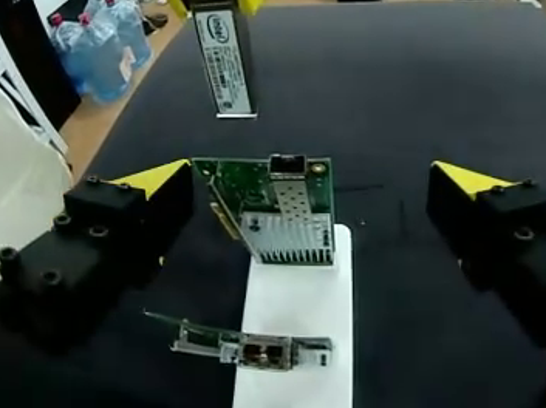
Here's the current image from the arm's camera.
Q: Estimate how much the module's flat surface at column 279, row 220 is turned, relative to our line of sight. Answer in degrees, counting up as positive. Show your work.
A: Normal (right, down, forward): (-0.12, 0.86, -0.49)
Result: -63
